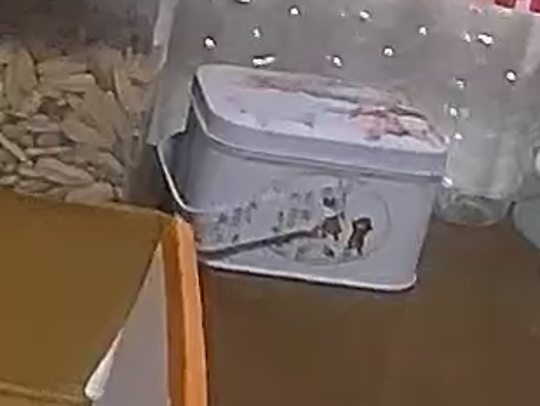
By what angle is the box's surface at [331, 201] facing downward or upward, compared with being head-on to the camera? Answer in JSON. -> {"direction": "down", "degrees": 21}
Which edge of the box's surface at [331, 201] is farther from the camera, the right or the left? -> The right edge.
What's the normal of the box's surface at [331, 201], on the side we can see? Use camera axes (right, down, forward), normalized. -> (0.22, 0.35, -0.91)
